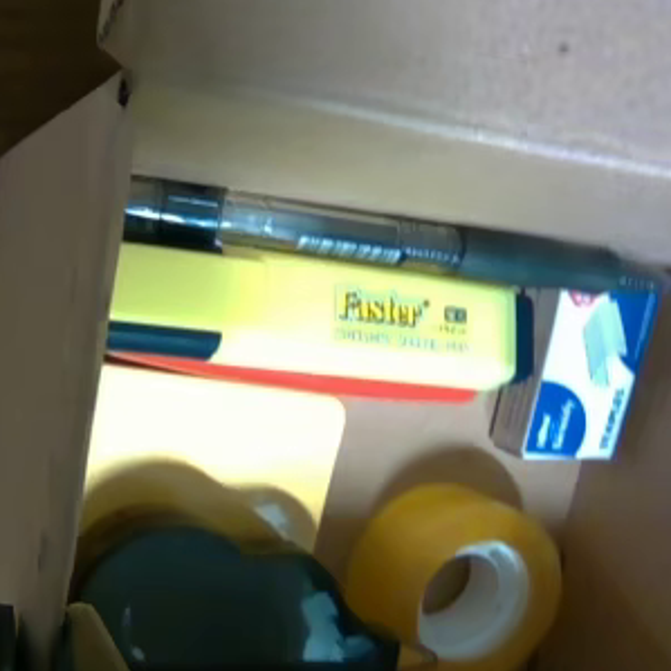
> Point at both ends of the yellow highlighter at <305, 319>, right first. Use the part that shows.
<534, 344> and <112, 297>
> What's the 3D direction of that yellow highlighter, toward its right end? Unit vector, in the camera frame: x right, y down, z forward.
(0.78, 0.10, 0.62)
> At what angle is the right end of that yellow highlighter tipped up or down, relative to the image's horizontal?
6 deg down.
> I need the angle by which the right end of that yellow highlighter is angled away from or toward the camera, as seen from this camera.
39 deg away from the camera.
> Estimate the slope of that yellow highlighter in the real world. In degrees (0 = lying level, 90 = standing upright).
5 deg.
